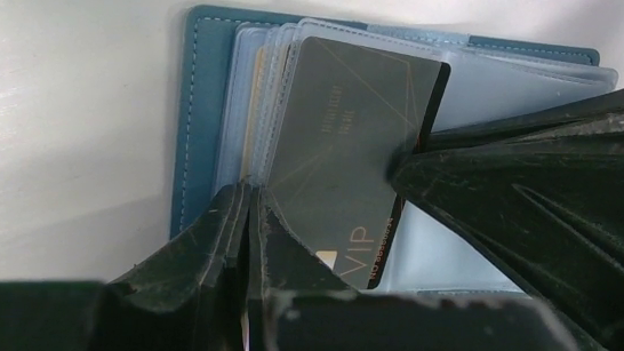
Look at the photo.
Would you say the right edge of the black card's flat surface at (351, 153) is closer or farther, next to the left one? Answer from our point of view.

Farther

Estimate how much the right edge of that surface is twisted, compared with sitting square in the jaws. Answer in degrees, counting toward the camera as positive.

-17

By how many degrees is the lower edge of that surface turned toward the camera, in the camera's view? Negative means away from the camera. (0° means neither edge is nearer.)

-24

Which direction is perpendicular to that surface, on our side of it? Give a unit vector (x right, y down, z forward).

[0.35, 0.40, -0.84]

